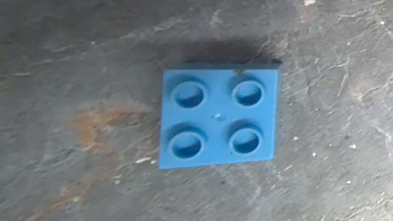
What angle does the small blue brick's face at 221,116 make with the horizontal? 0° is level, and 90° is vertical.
0 degrees
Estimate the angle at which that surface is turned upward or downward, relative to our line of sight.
11 degrees down
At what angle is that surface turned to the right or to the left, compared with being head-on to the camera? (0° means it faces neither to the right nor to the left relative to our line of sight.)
9 degrees left
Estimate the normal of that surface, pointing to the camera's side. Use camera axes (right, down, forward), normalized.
[-0.19, 0.17, -0.97]
